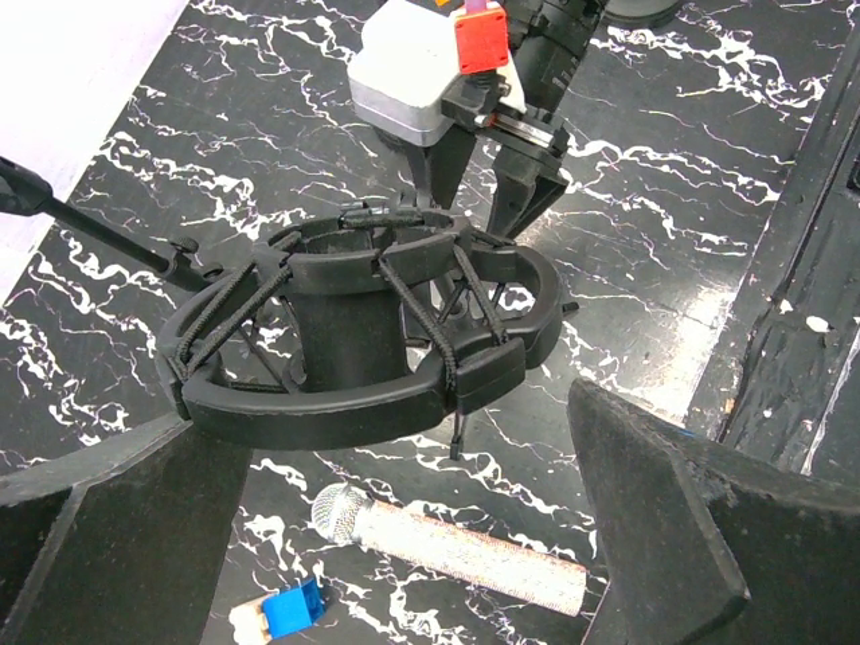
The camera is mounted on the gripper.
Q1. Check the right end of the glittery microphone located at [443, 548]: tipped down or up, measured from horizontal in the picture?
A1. down

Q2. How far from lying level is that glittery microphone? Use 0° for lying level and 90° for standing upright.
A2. 2°

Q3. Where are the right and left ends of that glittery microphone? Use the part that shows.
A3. [584, 594] and [313, 504]

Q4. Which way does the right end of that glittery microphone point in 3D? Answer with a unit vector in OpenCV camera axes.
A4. (0.95, 0.25, -0.17)

